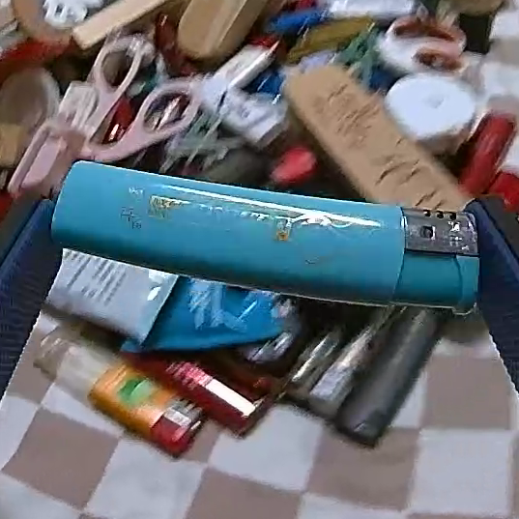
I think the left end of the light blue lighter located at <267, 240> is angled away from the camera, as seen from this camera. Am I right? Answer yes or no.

yes

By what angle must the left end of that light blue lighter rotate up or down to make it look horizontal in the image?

turn it 10° down

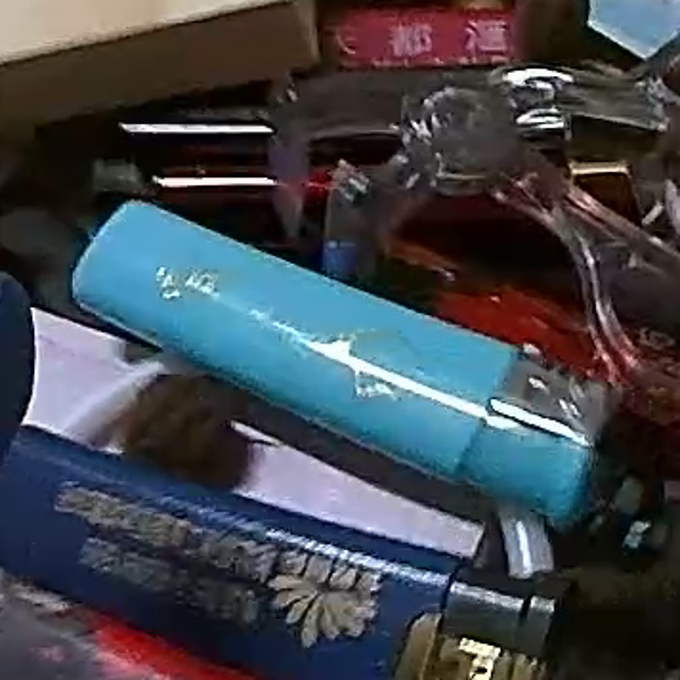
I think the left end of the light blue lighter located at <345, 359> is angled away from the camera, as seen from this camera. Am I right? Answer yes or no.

yes

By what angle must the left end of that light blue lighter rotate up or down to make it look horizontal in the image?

turn it 24° down

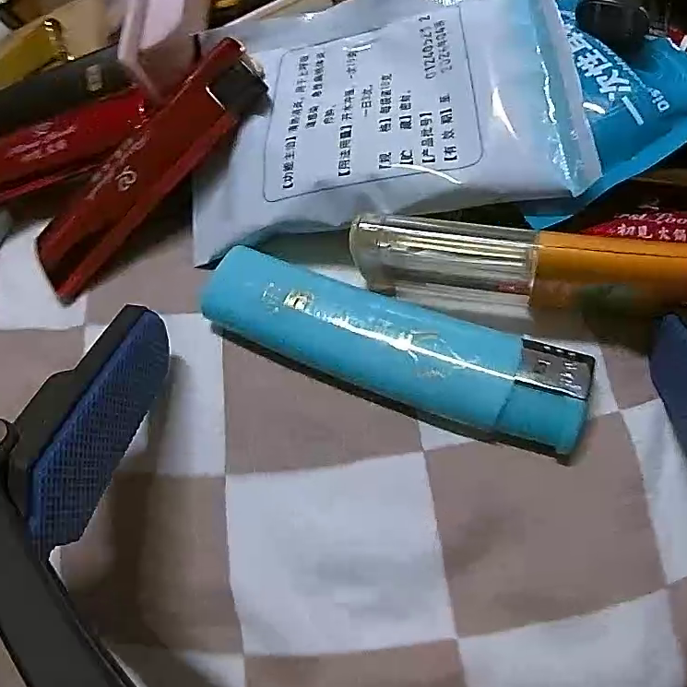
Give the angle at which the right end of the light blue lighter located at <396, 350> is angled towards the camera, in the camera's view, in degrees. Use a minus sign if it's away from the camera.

17

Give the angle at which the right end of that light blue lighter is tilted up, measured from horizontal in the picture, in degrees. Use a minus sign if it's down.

-20

